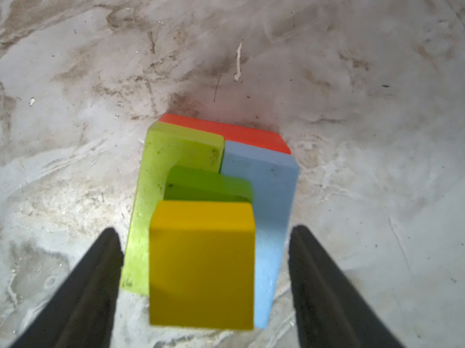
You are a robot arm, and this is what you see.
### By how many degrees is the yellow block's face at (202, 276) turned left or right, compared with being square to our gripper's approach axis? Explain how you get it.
Normal (right, down, forward): [0.02, 0.34, -0.94]
Fingers: [-0.08, -0.70, 0.71]
Result: left by 4°

